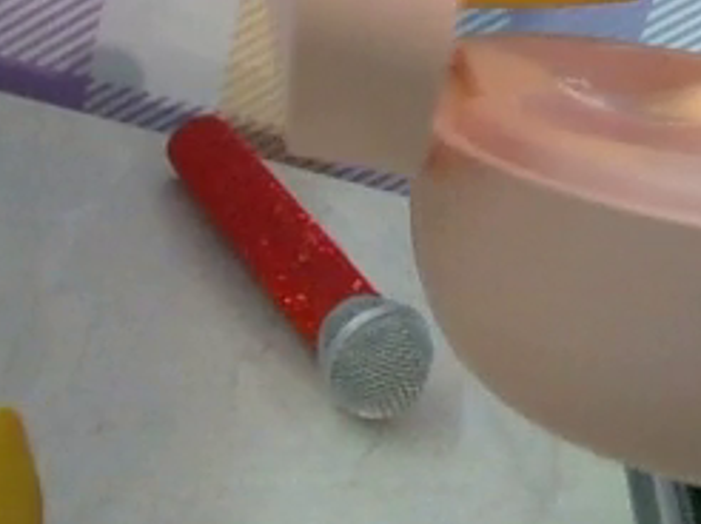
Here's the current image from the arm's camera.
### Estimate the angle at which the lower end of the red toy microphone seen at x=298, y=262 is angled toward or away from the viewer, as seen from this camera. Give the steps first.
Ends: lower x=415, y=400; upper x=182, y=125
Axis, upper to lower (right, down, forward): x=0.48, y=0.52, z=-0.71
Result: Toward the viewer by 49 degrees.

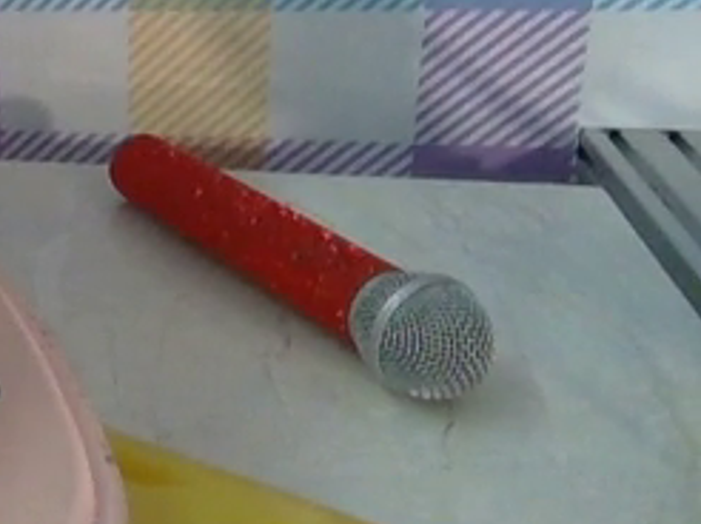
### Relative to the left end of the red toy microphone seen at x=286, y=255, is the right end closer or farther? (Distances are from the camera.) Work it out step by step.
Ends: right x=483, y=375; left x=114, y=150
Axis, left to right (right, down, forward): x=0.64, y=0.39, z=-0.66
Result: Closer.

